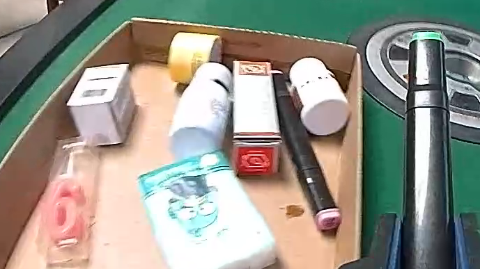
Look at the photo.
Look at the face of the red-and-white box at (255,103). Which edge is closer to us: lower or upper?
Lower
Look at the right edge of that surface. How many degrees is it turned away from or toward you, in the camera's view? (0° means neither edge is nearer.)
Away by 4 degrees
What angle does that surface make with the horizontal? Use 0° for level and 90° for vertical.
2 degrees
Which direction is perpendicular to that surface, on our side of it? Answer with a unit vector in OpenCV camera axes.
[0.01, -0.78, -0.63]
